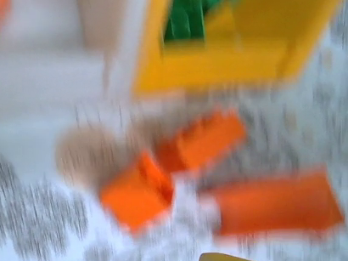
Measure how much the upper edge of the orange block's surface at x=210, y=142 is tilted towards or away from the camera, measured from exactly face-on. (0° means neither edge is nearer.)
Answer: Away by 10°
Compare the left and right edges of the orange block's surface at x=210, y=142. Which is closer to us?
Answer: Left
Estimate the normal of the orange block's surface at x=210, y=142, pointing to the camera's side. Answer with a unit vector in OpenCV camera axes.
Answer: x=0.48, y=-0.18, z=-0.86
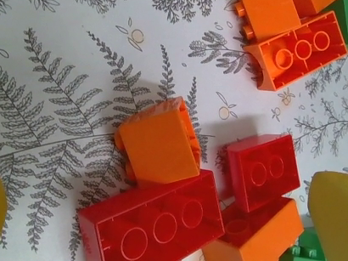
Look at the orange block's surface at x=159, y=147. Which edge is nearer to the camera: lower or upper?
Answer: Upper
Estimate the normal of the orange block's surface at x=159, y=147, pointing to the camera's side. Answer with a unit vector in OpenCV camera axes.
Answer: x=-0.10, y=0.24, z=-0.96
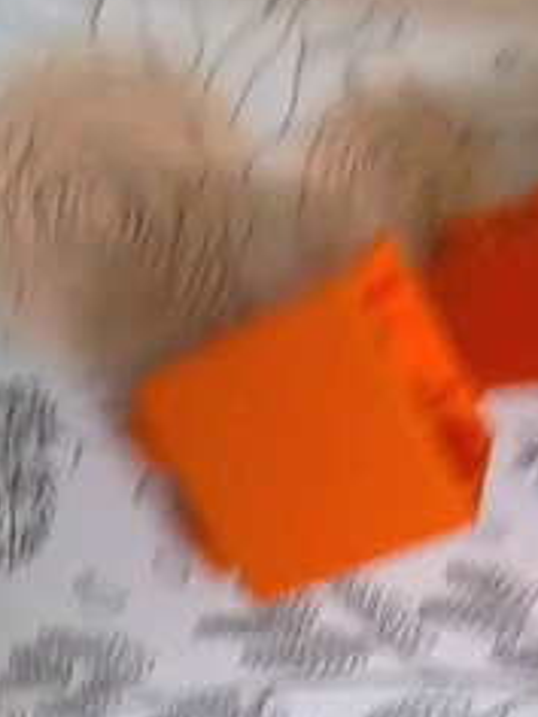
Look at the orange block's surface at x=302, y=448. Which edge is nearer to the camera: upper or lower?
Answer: Upper
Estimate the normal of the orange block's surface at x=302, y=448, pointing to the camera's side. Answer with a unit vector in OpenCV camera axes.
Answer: x=-0.25, y=0.30, z=-0.92
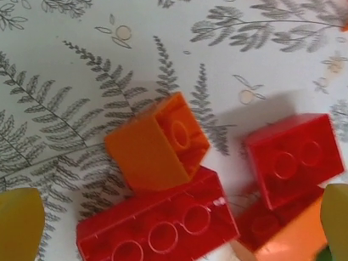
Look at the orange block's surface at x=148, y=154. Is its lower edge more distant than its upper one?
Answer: Yep
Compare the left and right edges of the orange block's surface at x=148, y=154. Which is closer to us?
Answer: Right
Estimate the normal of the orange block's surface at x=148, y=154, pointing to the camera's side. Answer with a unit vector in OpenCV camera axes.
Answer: x=-0.37, y=0.39, z=-0.84
